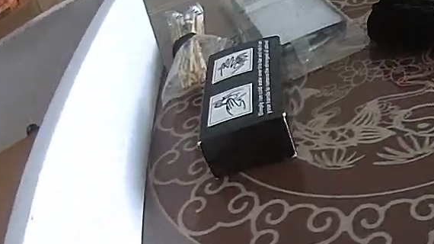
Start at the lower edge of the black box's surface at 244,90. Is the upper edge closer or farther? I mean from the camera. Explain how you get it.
Normal (right, down, forward): [-0.35, -0.74, -0.57]
Result: farther
